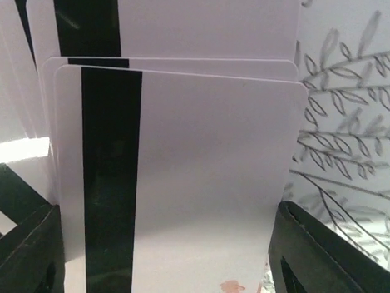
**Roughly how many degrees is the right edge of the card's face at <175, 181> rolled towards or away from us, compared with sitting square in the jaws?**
away by 3 degrees

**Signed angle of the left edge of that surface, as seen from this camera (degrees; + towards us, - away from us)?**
4

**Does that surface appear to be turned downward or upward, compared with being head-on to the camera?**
down

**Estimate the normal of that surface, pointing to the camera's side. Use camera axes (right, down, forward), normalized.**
[0.10, 0.53, -0.84]

